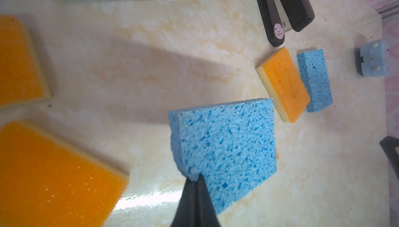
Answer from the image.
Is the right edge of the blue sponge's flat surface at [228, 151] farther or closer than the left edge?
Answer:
Farther
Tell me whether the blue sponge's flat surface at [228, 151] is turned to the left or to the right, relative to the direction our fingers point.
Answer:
To the right
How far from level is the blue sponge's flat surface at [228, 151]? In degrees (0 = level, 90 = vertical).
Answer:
8 deg
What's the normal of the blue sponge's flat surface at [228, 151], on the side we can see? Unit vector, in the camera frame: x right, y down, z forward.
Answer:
[0.53, -0.02, -0.85]
